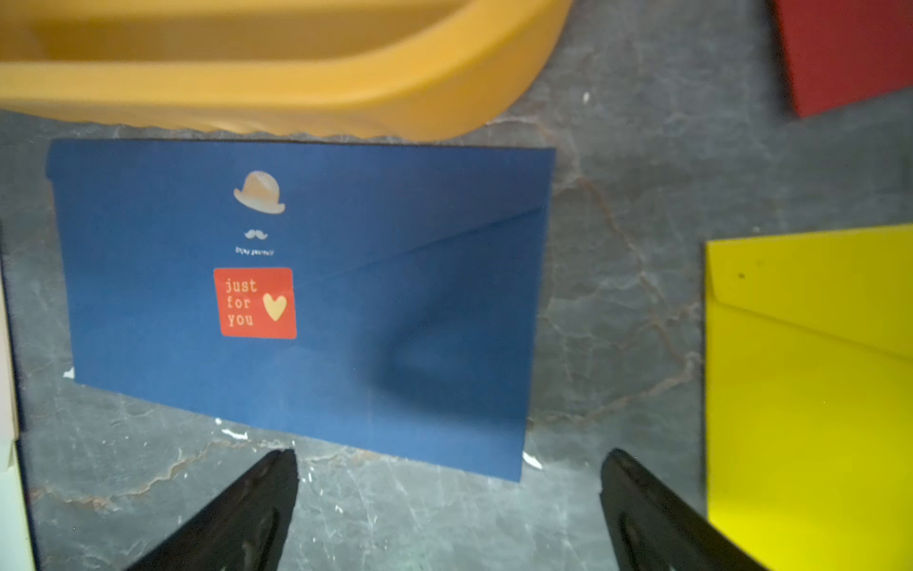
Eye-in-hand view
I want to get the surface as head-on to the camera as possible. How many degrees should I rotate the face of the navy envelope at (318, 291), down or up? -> turn it 10° up
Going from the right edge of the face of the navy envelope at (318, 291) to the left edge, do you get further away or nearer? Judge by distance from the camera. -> further away
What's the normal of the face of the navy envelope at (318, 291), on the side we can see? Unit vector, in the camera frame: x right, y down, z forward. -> (-0.18, 0.13, -0.97)
